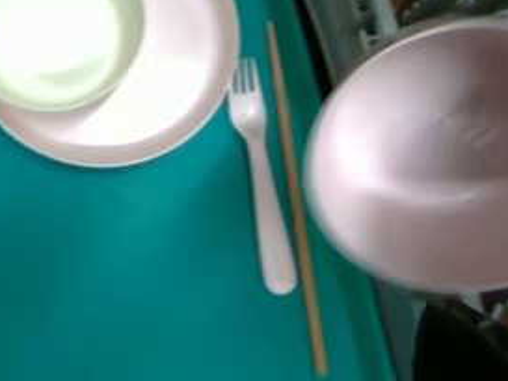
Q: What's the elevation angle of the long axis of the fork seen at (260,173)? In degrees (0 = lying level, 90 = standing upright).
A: 1°
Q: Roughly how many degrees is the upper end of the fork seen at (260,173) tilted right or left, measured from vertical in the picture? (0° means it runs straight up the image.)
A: 11° left
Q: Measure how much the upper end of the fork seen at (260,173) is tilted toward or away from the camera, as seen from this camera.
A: 3° away from the camera
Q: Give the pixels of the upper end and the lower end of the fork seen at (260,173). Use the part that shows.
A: (239,59) and (283,294)
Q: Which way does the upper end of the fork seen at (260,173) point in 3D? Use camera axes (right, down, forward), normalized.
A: [-0.17, -0.99, 0.02]
